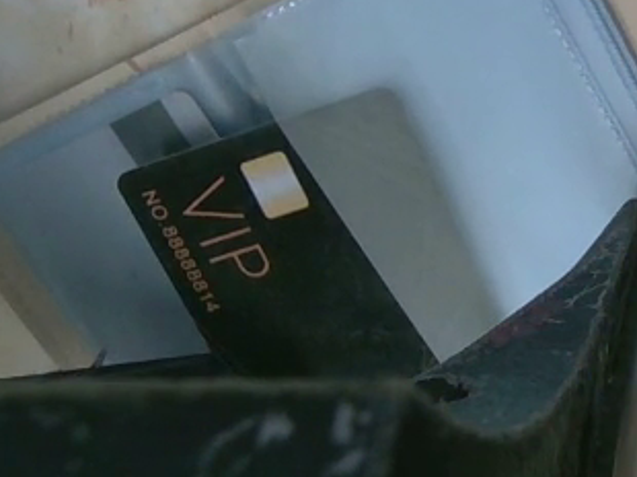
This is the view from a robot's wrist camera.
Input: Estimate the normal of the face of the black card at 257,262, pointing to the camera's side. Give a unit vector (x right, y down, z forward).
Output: (-0.40, 0.40, -0.82)
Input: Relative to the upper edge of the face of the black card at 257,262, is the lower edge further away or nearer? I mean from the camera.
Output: further away
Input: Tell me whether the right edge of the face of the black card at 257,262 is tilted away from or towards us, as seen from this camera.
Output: towards us
